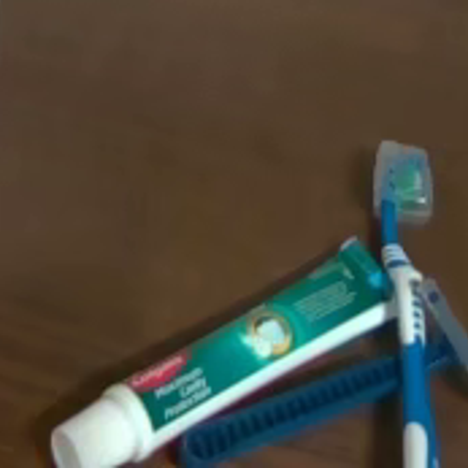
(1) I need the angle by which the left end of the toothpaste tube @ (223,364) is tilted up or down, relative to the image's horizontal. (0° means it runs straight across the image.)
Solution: 29° down.
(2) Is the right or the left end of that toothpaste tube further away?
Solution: The right end.
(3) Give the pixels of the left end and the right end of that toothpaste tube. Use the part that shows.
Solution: (52,457) and (384,275)
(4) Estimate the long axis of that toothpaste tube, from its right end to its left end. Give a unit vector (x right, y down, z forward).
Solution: (-0.71, 0.29, -0.64)
